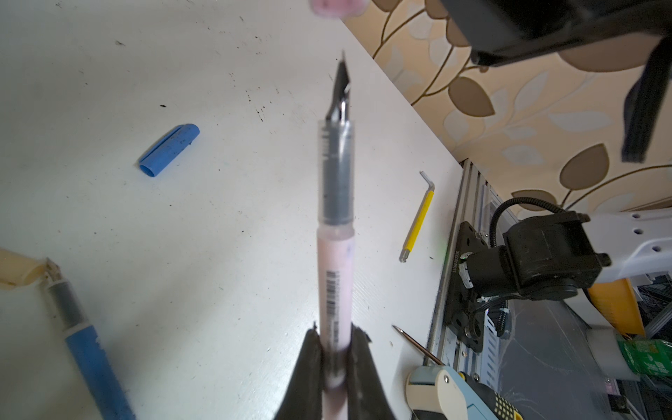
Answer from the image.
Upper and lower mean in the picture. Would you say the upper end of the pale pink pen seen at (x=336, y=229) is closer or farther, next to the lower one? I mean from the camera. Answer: Closer.
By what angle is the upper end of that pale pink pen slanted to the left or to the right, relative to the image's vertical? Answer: 0 degrees.
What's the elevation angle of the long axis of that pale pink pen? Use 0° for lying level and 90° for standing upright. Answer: 36 degrees.
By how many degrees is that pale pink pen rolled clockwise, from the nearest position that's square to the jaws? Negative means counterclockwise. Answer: 0
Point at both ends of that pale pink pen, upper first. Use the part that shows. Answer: (x=337, y=58) and (x=334, y=419)
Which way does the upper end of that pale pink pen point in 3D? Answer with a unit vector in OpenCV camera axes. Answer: x=0.01, y=-0.96, z=-0.28
